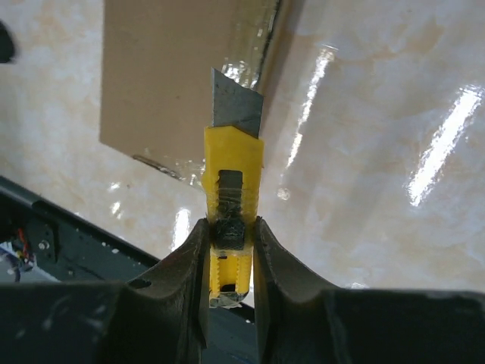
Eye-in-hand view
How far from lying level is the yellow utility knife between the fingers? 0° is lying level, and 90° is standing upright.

14°

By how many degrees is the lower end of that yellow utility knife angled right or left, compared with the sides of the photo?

2° left

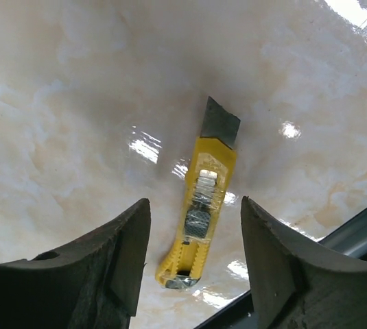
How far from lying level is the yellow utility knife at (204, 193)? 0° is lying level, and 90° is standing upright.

2°

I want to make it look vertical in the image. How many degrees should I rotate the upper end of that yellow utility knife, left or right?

turn it 13° left

